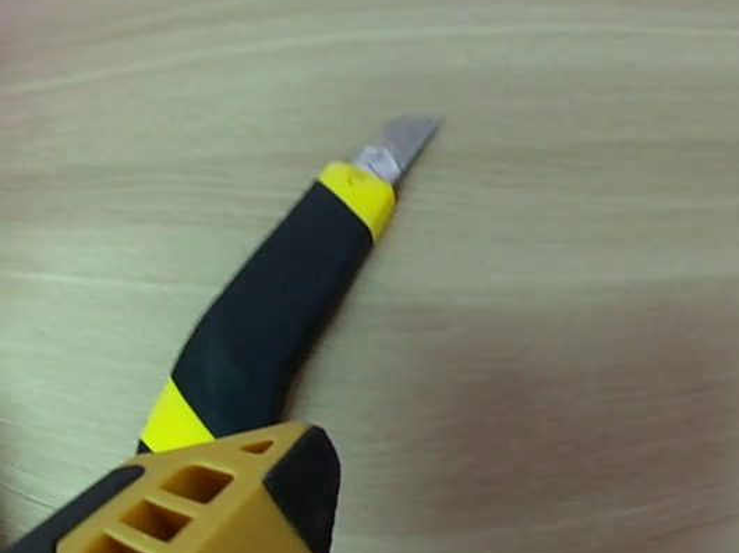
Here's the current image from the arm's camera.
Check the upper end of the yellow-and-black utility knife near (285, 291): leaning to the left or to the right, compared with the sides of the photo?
Right
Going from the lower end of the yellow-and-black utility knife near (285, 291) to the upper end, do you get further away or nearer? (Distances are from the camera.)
Further away
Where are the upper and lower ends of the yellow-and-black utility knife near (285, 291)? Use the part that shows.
(428, 110) and (166, 473)
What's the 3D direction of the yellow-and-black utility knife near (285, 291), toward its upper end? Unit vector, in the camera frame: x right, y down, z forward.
(0.52, -0.74, 0.44)
